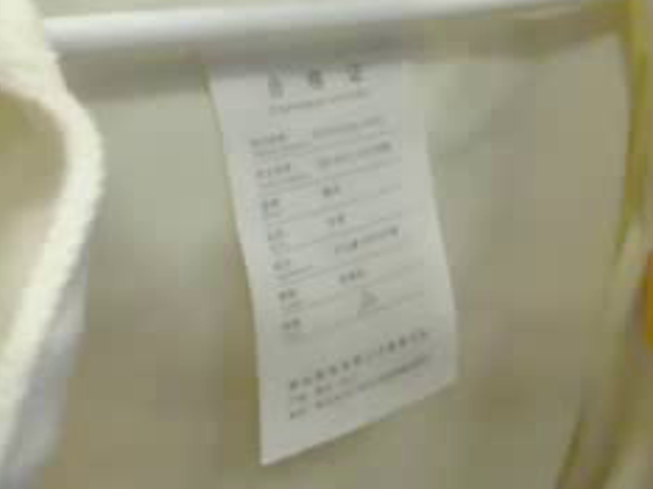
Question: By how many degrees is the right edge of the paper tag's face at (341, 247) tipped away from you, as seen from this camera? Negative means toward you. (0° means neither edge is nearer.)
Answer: 39

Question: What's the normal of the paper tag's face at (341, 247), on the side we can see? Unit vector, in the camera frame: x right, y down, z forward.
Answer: x=0.62, y=0.09, z=-0.78

